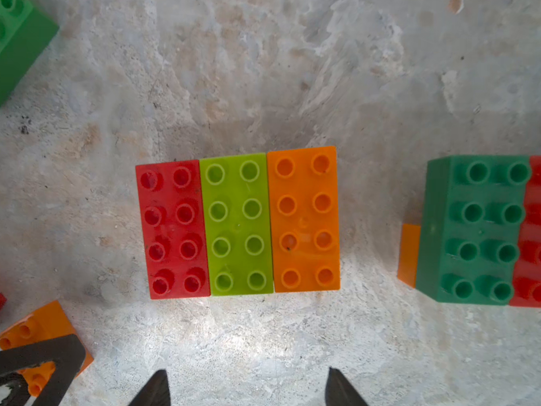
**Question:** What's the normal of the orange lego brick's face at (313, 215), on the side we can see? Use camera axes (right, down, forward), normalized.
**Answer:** x=0.02, y=0.03, z=-1.00

